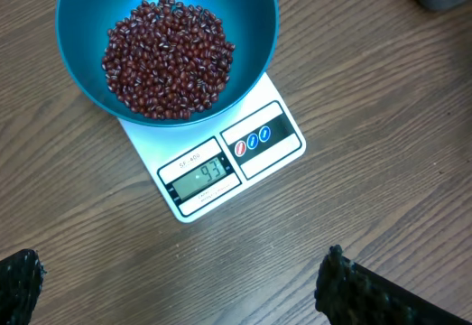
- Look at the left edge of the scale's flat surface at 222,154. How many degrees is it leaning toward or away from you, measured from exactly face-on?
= toward me by 10°
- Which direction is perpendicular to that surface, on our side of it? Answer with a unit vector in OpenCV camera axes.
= x=0.22, y=0.01, z=-0.98
